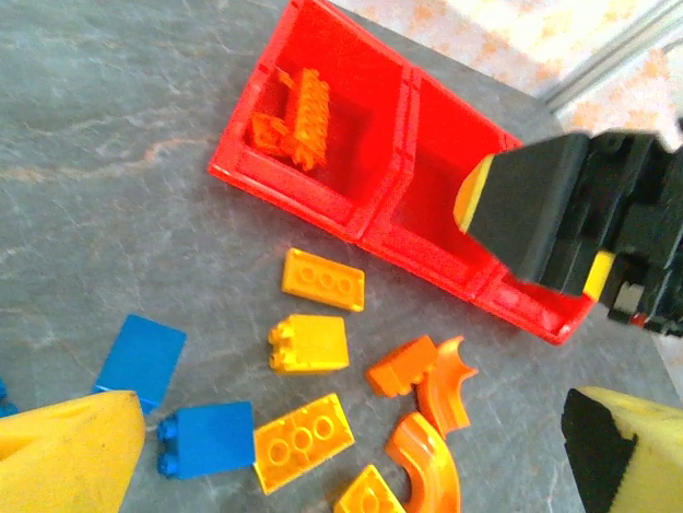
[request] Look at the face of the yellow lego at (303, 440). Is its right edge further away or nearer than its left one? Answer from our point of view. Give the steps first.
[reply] Normal (right, down, forward): x=0.53, y=-0.38, z=-0.76
Result: further away
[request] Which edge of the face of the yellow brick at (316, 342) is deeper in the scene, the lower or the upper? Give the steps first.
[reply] Normal (right, down, forward): x=0.50, y=-0.39, z=-0.77
Result: the upper edge
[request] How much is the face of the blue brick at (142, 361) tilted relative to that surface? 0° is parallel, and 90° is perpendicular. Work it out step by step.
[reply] Normal (right, down, forward): x=0.52, y=-0.41, z=-0.74
Other normal: x=0.50, y=-0.39, z=-0.77
Result: 2 deg
